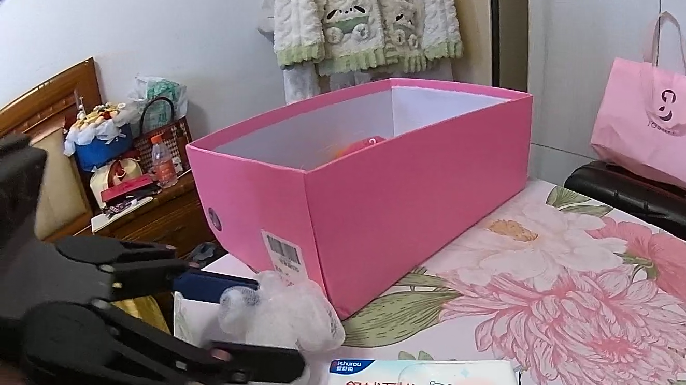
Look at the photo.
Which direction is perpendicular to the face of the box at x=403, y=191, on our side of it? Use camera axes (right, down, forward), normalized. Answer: (0.65, 0.22, -0.73)
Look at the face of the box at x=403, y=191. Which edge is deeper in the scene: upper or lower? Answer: Lower.
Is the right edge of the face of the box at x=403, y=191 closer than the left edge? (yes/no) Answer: No.
